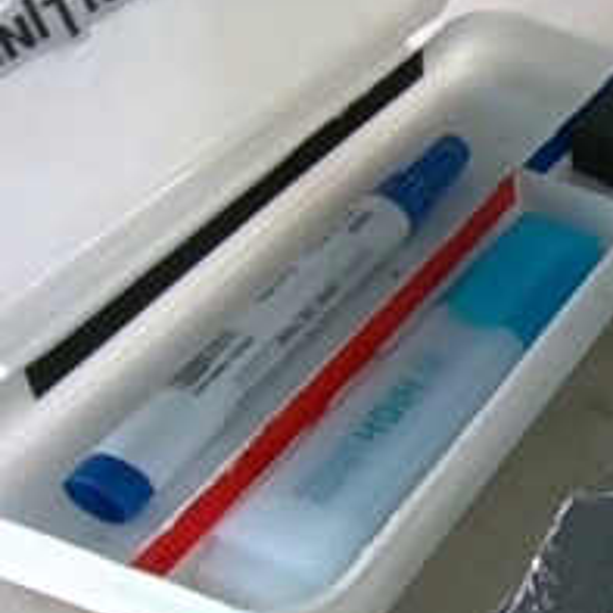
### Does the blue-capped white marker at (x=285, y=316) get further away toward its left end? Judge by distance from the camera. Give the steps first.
Ends: left (x=88, y=511); right (x=462, y=141)
Axis, right to left (right, down, forward): (-0.57, 0.65, -0.50)
Result: No.

